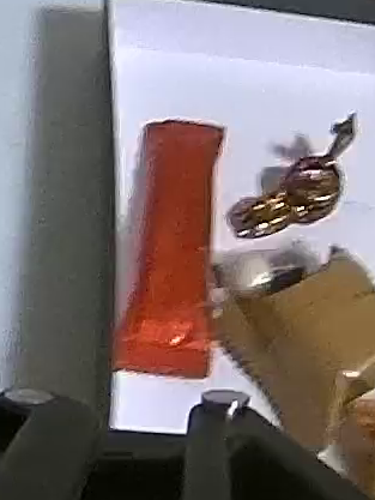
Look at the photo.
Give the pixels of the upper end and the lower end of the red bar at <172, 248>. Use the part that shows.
<177, 119> and <161, 377>

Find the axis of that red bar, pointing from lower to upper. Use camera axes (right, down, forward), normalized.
[0.03, -0.72, 0.69]

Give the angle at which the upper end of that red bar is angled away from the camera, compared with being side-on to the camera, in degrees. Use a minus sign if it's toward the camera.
45

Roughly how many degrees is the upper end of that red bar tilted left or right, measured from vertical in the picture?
right by 4 deg

